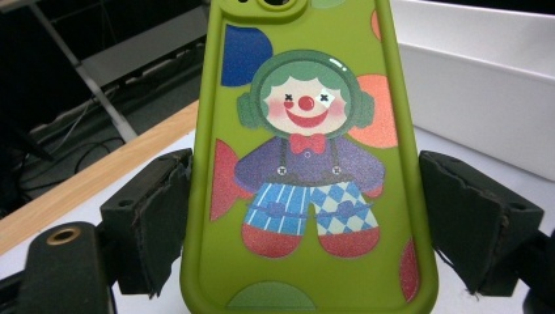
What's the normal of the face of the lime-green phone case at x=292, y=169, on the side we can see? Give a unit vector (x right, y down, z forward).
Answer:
(0.02, -0.33, -0.94)
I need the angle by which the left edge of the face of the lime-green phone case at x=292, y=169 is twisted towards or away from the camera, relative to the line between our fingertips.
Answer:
Towards the camera by 1°
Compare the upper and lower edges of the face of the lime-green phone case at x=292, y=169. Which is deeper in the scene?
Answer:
The upper edge
